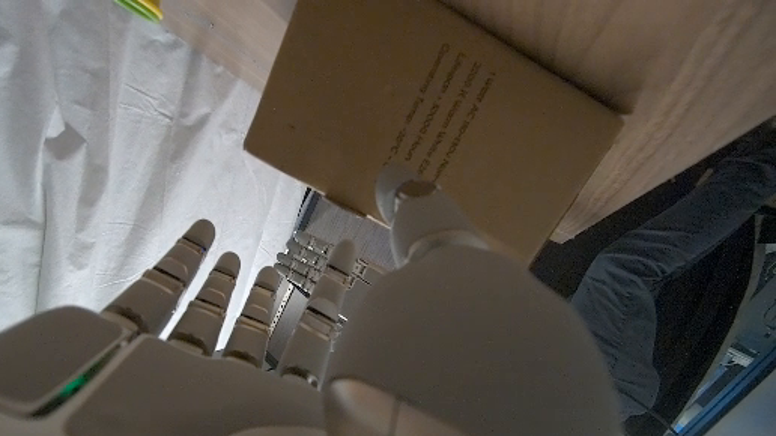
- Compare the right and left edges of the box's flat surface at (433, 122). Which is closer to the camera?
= the left edge
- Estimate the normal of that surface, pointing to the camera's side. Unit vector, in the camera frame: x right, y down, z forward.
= x=0.21, y=0.12, z=-0.97
